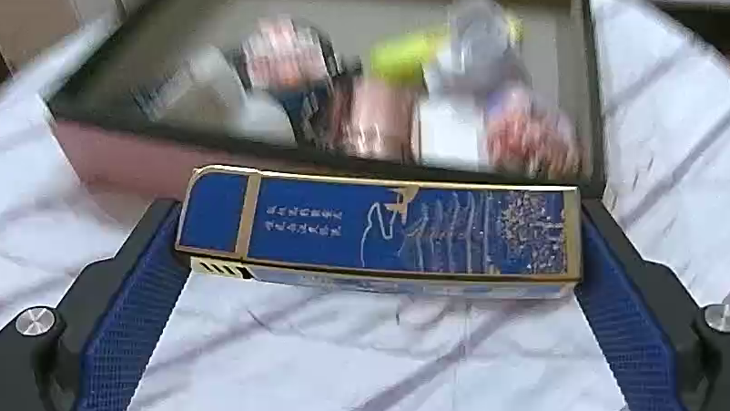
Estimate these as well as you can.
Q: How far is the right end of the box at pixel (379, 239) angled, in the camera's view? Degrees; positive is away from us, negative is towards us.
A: -3
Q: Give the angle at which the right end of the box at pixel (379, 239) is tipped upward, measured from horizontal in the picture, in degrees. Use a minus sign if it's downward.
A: -4
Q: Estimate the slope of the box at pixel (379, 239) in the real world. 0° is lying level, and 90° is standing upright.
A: 4 degrees
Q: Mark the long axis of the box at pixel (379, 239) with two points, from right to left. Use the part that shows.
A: (581, 245) and (178, 217)
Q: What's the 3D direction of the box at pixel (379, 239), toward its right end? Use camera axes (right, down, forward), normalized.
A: (0.99, 0.07, -0.07)
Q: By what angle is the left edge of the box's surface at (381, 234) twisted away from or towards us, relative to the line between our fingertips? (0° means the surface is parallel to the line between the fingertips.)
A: 2 degrees away
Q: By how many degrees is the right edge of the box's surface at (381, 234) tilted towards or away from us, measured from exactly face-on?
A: 1 degree towards
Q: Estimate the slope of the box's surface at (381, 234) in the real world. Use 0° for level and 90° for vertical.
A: 22 degrees
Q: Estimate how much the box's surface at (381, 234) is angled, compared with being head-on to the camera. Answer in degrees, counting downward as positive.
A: -14
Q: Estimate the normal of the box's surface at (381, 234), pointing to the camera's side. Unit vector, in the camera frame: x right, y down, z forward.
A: (-0.05, -0.30, -0.95)
